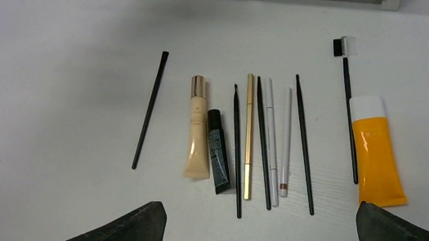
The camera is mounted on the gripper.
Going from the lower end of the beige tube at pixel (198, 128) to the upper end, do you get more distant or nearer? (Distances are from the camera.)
more distant
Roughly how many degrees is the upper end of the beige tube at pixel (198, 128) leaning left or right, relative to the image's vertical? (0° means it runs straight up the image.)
1 degree right
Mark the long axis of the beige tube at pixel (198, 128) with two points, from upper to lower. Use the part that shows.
(199, 76) and (197, 178)
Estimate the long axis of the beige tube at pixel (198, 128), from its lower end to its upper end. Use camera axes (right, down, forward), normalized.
x=0.01, y=-0.94, z=0.34
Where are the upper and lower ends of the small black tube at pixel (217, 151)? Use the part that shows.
(212, 109) and (223, 193)
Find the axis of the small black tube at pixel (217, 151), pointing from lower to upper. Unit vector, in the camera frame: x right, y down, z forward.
x=-0.12, y=-0.90, z=0.42
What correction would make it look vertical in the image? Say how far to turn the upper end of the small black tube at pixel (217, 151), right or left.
turn it 8 degrees right
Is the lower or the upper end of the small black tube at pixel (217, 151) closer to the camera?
the lower end
